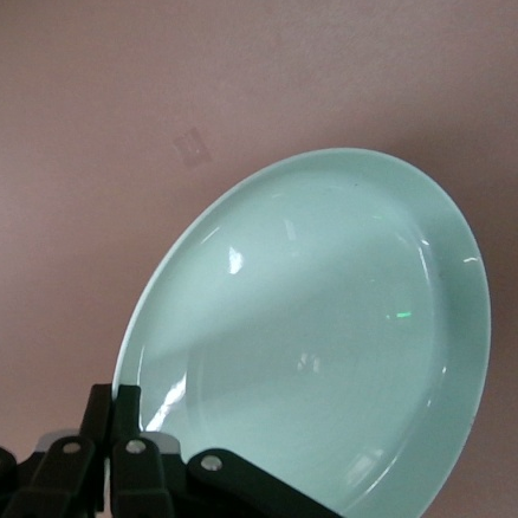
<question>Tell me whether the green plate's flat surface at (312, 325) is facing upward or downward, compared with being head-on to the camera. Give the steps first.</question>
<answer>Normal (right, down, forward): [0.46, 0.26, -0.85]
Result: downward</answer>
